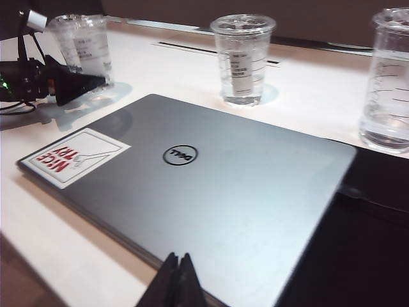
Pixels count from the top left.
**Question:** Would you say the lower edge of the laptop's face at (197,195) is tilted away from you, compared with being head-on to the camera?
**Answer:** No

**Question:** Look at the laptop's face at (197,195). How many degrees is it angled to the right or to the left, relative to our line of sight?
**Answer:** To the left by 7°

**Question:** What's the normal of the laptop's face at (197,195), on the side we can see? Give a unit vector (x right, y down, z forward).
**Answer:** [-0.07, -0.81, -0.58]

